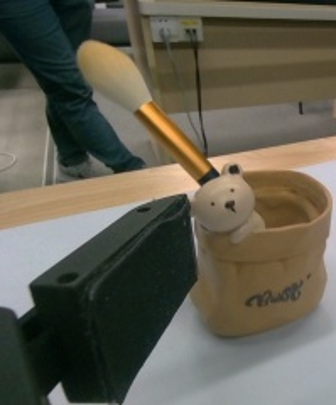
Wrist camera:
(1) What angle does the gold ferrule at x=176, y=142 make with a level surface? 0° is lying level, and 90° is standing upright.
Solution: 48 deg.
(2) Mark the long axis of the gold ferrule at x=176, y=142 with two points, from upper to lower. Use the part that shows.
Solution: x=143, y=106 and x=206, y=175
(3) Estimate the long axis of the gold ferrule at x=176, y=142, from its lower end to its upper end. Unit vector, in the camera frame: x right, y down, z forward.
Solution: (-0.67, -0.74, -0.04)
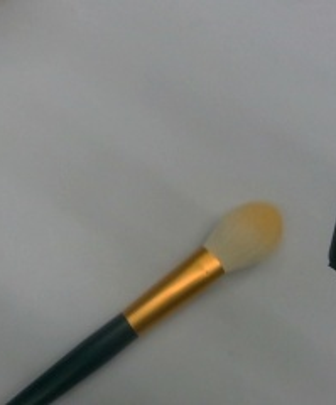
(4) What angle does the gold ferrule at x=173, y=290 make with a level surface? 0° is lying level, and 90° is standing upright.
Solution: 1 deg.
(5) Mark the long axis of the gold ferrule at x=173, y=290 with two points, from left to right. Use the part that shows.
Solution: x=129, y=324 and x=216, y=257
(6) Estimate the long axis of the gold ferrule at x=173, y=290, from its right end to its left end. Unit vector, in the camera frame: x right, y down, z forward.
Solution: (-0.79, 0.57, -0.24)
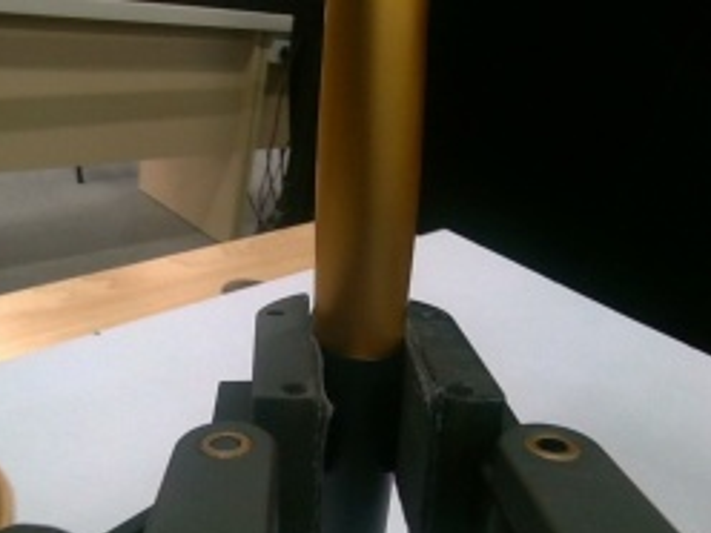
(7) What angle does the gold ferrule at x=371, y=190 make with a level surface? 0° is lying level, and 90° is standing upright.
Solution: 74 deg.
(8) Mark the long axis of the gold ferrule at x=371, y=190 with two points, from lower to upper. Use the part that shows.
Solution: x=361, y=358 and x=381, y=0
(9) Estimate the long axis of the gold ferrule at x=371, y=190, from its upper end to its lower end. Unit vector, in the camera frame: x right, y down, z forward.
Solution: (-0.04, 0.98, 0.19)
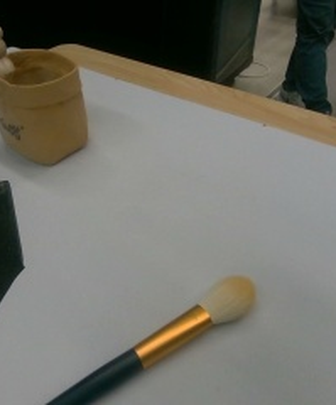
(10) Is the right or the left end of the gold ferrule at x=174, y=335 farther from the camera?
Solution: The right end.
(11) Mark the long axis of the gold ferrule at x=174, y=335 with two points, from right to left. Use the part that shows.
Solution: x=208, y=313 and x=138, y=358
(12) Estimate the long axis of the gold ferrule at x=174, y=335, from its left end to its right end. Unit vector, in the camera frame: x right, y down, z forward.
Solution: (0.83, -0.40, 0.39)
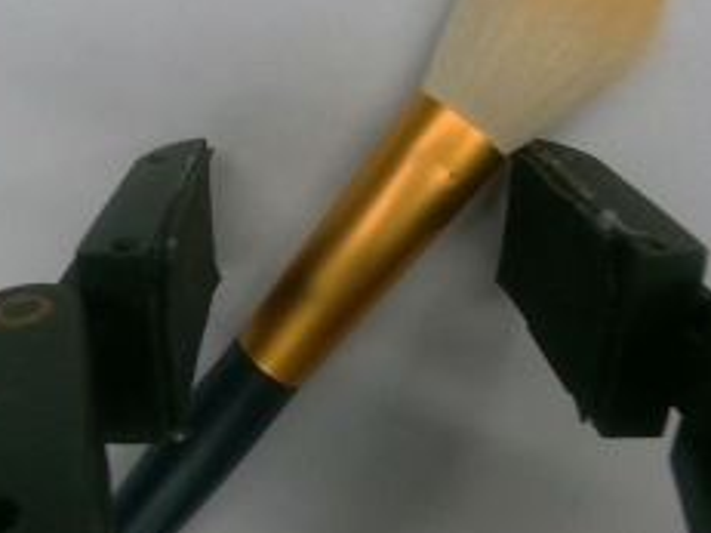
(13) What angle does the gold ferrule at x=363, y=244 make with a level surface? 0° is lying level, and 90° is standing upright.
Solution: 2 deg.
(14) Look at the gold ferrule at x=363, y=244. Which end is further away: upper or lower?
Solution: The lower end.
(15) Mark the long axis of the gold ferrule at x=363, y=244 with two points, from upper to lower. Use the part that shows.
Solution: x=463, y=118 and x=264, y=370
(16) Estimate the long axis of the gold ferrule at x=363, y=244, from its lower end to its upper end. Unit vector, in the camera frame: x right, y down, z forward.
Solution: (0.61, -0.77, -0.19)
